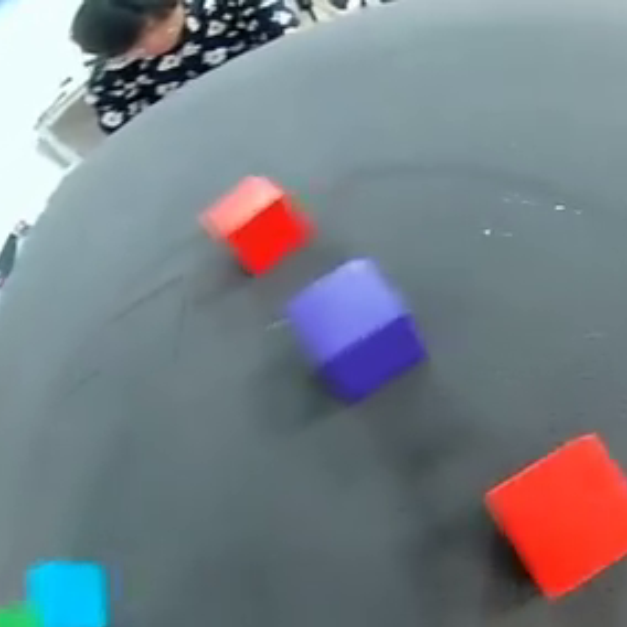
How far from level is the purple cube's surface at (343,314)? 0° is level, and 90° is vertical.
1°
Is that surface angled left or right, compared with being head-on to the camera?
left
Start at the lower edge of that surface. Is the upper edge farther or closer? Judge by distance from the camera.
farther
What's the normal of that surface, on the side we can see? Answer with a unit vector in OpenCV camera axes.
[-0.42, -0.52, -0.74]
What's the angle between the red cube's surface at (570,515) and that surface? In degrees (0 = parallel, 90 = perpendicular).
1°
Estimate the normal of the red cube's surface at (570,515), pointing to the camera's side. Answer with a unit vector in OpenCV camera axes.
[-0.44, -0.52, -0.73]
